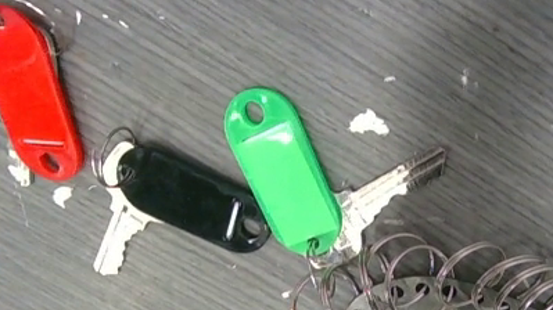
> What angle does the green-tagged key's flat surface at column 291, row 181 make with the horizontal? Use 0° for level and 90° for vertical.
3 degrees.
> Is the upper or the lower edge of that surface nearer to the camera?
The upper edge.
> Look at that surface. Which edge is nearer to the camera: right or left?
The right edge.
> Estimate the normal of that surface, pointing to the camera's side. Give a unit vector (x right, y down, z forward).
(-0.36, 0.24, -0.90)
